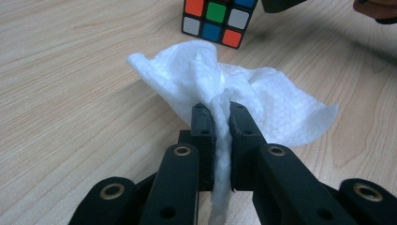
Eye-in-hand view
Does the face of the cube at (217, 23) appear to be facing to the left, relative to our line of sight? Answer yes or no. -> yes
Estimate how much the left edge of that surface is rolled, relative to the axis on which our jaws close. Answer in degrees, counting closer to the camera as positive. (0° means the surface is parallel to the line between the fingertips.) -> -17
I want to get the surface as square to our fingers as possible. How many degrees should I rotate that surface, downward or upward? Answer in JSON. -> {"turn": "up", "degrees": 33}
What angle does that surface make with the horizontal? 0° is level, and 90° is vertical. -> 89°
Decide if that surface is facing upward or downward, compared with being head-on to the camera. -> down
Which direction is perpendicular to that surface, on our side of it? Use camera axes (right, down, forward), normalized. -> (-0.30, 0.74, -0.59)
